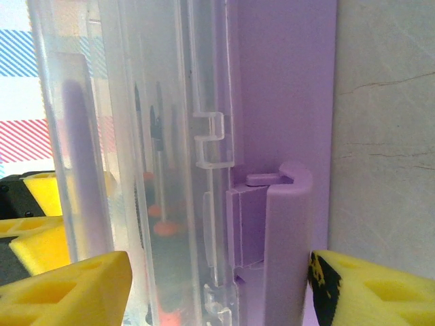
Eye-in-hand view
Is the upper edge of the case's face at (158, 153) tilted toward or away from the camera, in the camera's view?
toward the camera
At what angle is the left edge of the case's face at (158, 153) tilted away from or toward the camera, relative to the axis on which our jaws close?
toward the camera by 3 degrees
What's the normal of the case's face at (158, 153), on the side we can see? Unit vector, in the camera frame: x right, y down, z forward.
x=0.05, y=0.18, z=-0.98
